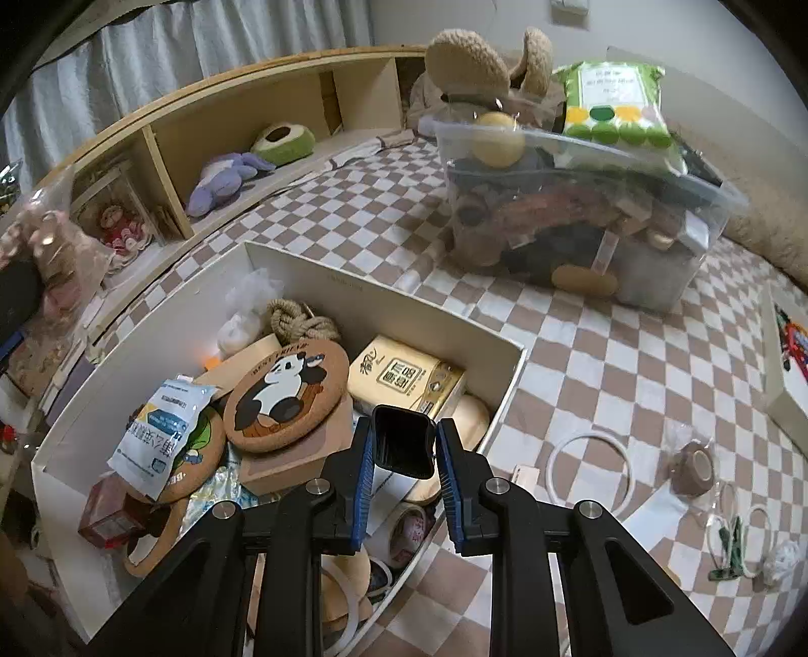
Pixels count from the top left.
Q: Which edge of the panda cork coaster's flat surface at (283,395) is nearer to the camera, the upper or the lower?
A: Lower
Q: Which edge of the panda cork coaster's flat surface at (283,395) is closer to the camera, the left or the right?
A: Right
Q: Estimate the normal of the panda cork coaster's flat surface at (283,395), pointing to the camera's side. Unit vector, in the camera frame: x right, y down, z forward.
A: (-0.30, -0.80, -0.52)
